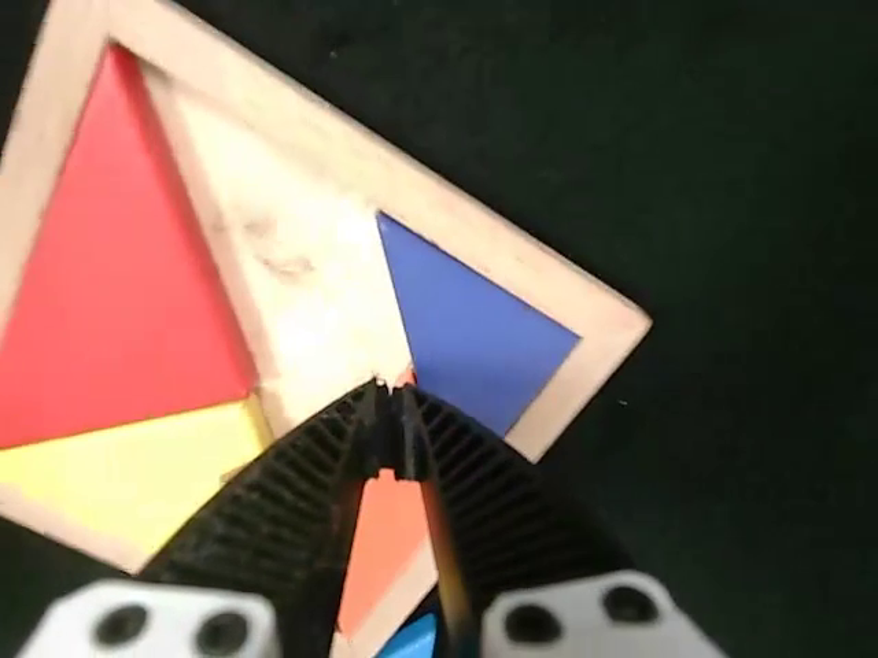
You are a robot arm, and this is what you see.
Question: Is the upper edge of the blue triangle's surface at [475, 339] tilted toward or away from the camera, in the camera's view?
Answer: toward

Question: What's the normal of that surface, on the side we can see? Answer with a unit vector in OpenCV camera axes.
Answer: (-0.01, 0.41, -0.91)

